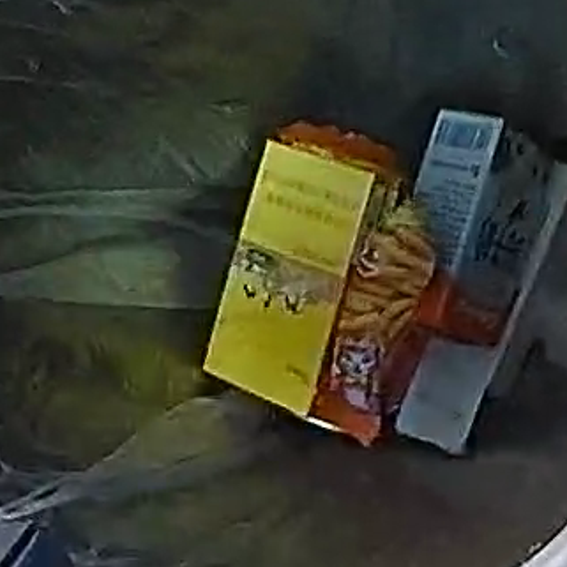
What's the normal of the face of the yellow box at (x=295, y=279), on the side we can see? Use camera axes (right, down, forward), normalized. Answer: (-0.53, -0.02, -0.85)
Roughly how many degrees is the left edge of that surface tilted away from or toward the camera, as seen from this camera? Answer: 31 degrees away
